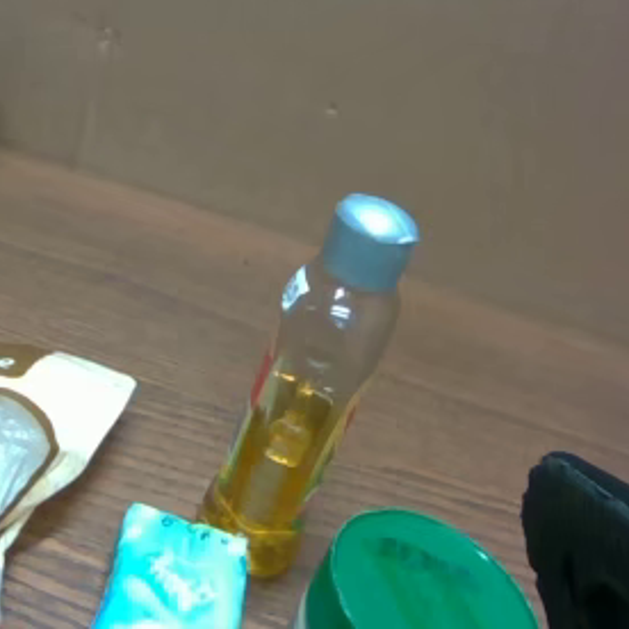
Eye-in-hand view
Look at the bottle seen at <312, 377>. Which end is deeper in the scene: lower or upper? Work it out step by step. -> Ends: upper <386, 201>; lower <233, 563>
Axis, lower to upper (right, down, forward): [0.36, -0.86, -0.35]
Result: lower
